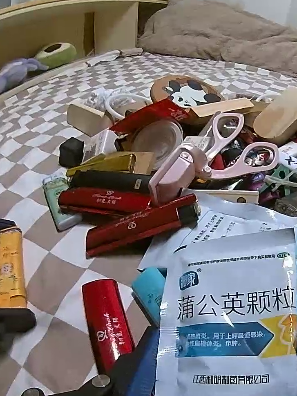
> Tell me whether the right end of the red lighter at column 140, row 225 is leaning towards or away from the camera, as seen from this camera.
Towards the camera.
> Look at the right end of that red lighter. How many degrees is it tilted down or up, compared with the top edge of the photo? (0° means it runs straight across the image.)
19° up.
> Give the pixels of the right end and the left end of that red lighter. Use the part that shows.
column 198, row 206 and column 84, row 246
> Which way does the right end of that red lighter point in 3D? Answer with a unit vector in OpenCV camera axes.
x=0.93, y=-0.31, z=-0.18
